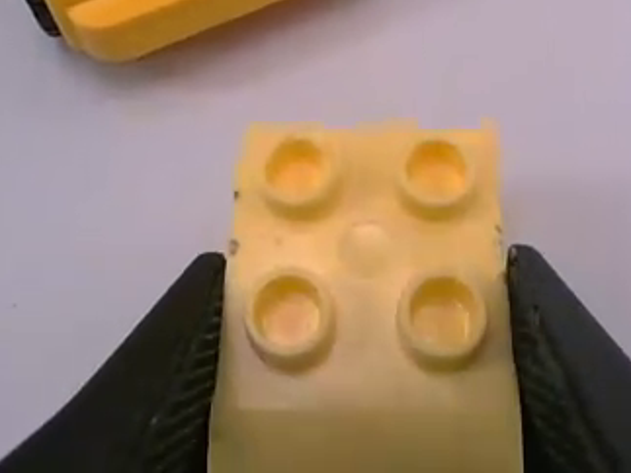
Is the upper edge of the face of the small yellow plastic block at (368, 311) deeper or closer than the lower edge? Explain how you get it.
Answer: Normal (right, down, forward): (-0.04, -0.35, -0.94)
Result: deeper
